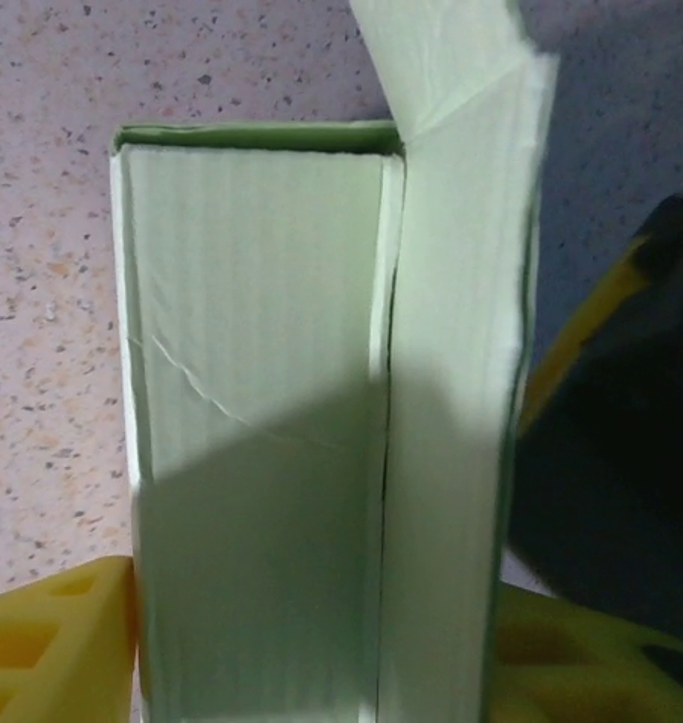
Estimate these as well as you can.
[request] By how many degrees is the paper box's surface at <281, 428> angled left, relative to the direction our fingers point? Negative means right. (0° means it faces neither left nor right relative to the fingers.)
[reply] -3
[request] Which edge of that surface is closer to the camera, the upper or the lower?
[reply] upper
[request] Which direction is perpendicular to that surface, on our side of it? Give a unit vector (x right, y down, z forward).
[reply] x=0.19, y=0.16, z=-0.97
